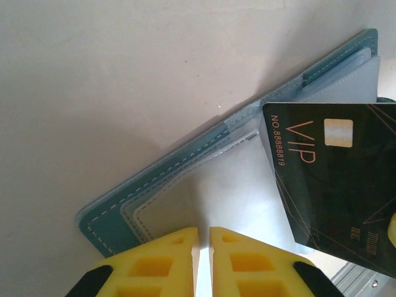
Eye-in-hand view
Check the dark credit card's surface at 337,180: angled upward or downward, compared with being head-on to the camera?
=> downward
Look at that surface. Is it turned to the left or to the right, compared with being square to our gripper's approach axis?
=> to the left
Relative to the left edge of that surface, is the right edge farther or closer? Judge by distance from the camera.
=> closer
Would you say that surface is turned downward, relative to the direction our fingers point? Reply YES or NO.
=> YES
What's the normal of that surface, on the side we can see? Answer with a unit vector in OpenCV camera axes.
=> (-0.62, 0.52, -0.58)
